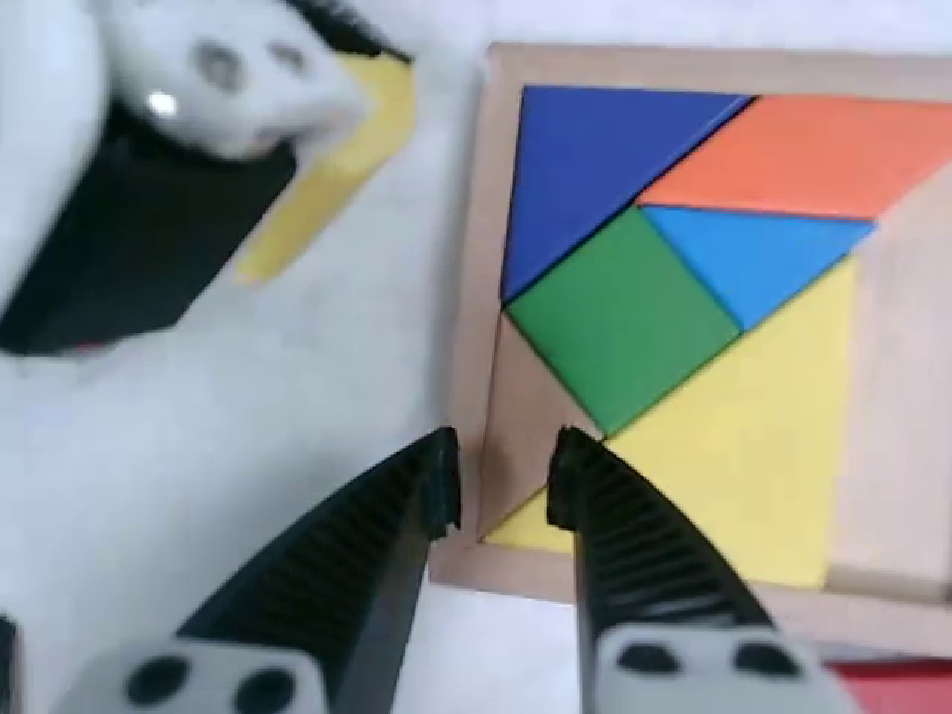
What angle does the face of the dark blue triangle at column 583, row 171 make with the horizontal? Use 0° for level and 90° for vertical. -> 1 degree
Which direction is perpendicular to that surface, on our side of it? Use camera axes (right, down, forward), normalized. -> x=-0.17, y=-0.03, z=-0.99
